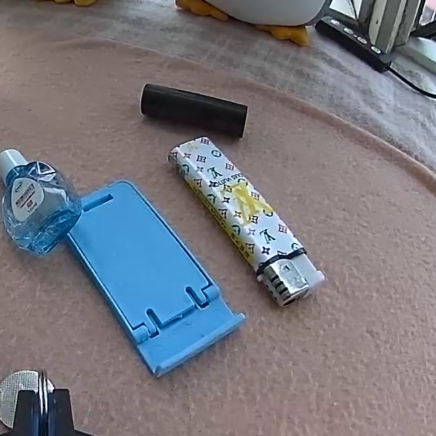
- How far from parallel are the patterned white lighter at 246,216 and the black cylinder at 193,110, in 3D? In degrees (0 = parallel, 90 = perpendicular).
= 44 degrees
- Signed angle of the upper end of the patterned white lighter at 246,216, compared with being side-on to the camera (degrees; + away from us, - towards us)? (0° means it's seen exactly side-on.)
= 25
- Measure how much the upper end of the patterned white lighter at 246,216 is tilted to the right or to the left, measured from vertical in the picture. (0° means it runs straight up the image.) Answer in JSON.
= {"direction": "left", "degrees": 37}
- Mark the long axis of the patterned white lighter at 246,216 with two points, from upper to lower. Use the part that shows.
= 183,140 and 303,298
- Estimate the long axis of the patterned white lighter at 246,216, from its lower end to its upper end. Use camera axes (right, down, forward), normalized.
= x=-0.54, y=-0.72, z=0.43
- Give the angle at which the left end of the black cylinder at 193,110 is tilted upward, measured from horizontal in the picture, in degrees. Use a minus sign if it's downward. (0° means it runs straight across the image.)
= 14
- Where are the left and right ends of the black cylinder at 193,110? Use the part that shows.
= 141,98 and 245,124
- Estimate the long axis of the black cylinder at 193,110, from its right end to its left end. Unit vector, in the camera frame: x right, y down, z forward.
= x=-0.96, y=-0.28, z=-0.02
